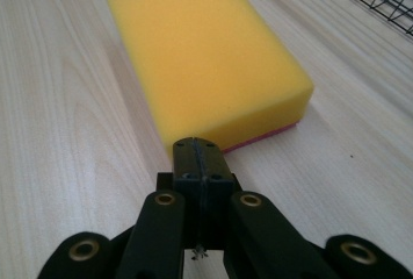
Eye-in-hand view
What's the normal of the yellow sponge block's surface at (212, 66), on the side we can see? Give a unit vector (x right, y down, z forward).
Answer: x=-0.03, y=-0.40, z=-0.92
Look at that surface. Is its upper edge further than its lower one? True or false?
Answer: true
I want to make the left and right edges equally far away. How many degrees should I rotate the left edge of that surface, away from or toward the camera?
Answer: turn it toward the camera by 2 degrees
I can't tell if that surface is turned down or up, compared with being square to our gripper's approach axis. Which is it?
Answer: up
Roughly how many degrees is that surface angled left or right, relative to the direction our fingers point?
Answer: left by 14 degrees
